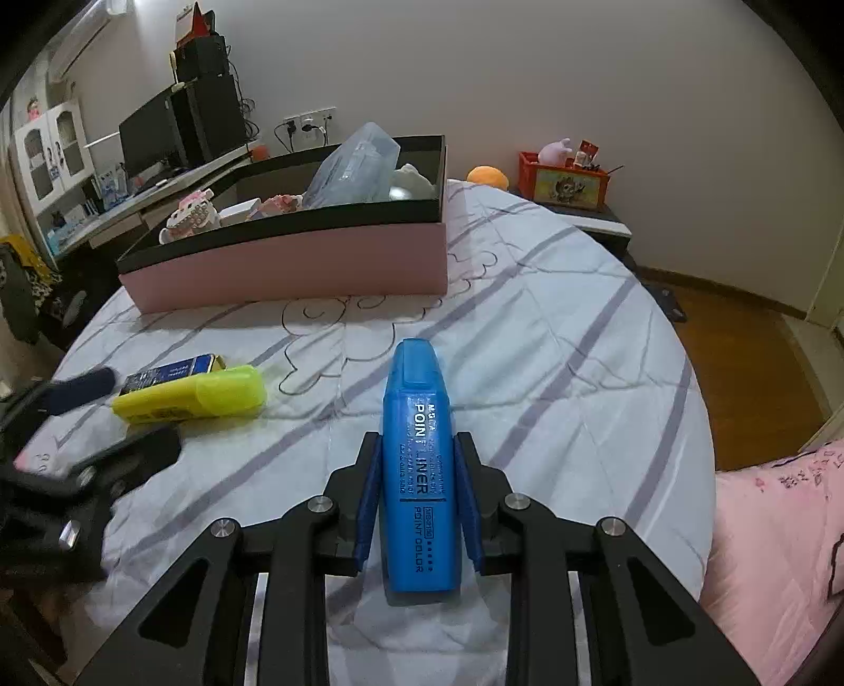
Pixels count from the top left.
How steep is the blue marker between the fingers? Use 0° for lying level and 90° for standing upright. 6 deg.
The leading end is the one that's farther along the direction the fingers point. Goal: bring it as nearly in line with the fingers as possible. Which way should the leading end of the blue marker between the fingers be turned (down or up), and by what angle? Turn it down by 39 deg.
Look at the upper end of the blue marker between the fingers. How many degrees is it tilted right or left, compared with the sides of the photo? Left by 3 deg.
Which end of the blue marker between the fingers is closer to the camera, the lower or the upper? The lower end.
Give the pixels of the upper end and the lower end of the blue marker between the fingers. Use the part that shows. column 413, row 338 and column 425, row 592
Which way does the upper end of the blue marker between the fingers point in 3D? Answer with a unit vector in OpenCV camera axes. [-0.05, -0.77, 0.64]
